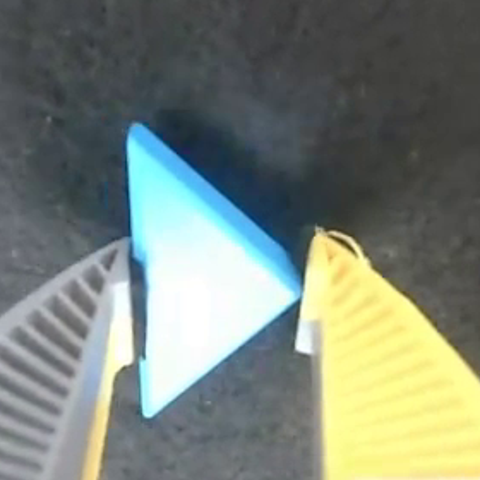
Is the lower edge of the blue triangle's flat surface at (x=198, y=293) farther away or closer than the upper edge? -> farther away
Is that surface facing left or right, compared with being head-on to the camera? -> left
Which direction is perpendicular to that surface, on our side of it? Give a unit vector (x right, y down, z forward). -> x=-0.11, y=0.52, z=-0.85
